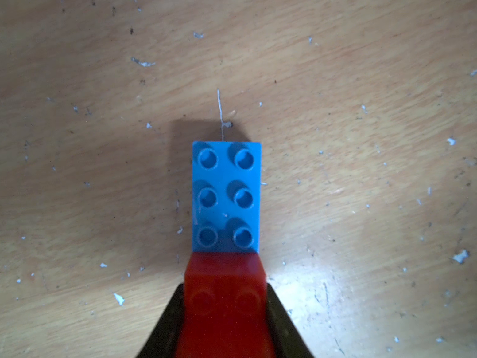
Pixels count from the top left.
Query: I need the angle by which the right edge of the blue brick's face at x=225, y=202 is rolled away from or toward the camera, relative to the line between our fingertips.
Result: toward the camera by 1°
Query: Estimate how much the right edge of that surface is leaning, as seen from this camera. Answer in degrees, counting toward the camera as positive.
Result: 0
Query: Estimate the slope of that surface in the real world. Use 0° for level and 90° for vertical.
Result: 3°
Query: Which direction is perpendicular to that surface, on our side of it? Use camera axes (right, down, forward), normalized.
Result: [0.07, 0.05, -1.00]
